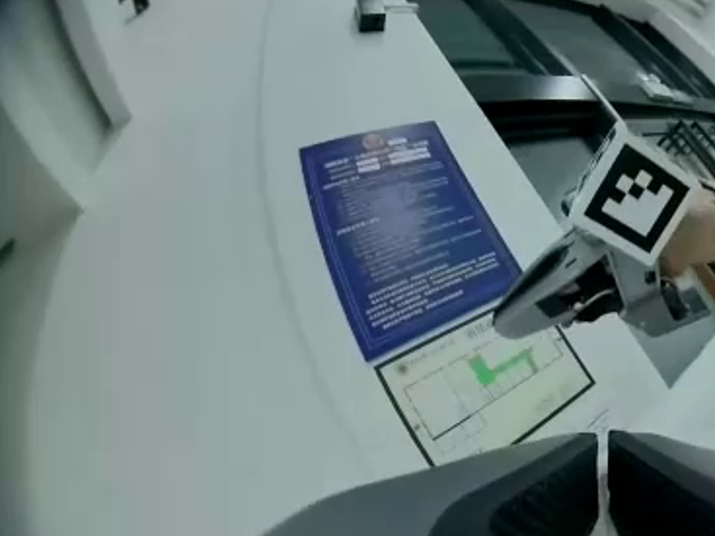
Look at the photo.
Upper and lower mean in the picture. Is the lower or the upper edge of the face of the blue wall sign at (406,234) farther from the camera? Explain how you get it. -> Normal (right, down, forward): (-0.19, -0.45, -0.87)
Result: The upper edge.
